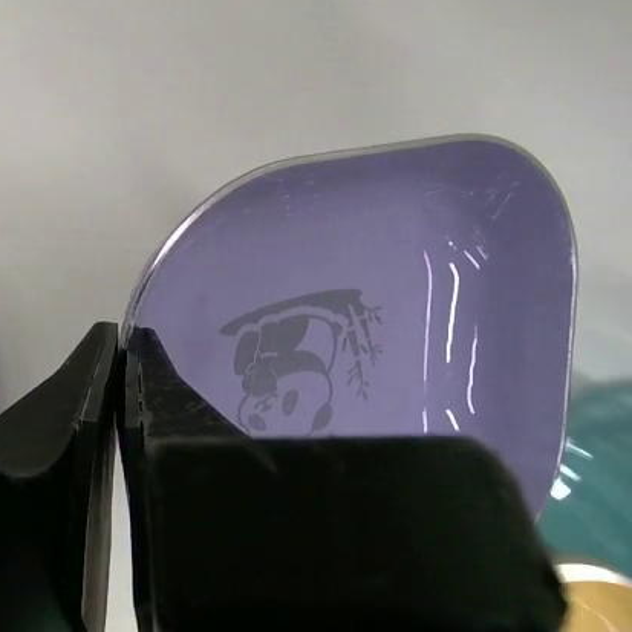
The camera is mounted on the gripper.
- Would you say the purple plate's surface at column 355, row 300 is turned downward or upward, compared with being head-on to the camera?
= down
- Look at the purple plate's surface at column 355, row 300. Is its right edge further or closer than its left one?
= further
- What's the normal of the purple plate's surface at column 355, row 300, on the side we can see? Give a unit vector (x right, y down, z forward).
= (0.32, 0.30, -0.90)
